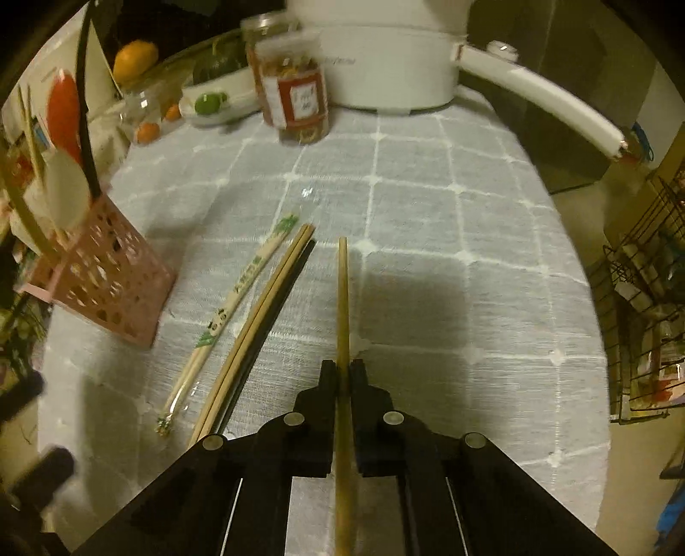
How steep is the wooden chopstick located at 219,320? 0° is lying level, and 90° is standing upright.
0°

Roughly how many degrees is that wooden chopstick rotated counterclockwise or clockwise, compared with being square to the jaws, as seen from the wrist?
33° CW

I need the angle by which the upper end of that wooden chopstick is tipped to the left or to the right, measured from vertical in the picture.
32° right

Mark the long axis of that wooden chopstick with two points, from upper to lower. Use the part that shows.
294,214 and 160,433

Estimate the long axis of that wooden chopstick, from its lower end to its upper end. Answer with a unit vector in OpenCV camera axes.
[0.47, -0.80, 0.38]

